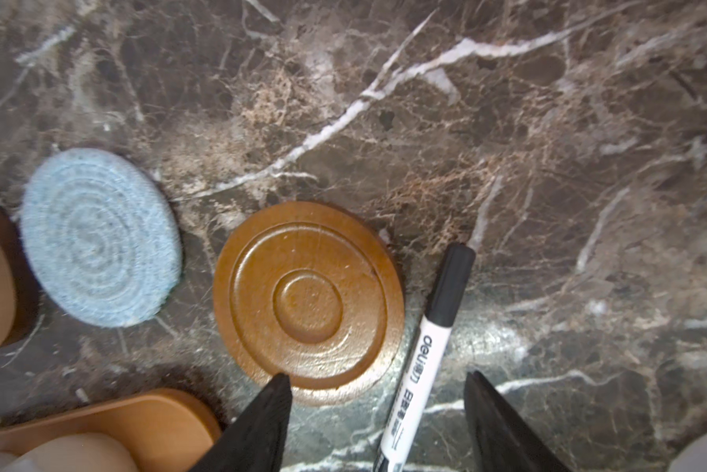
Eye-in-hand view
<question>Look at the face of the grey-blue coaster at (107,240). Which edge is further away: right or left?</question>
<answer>left</answer>
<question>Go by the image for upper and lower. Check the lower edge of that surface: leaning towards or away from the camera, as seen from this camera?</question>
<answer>away</answer>
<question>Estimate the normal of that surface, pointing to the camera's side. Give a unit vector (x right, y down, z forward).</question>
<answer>x=-0.22, y=0.17, z=-0.96</answer>
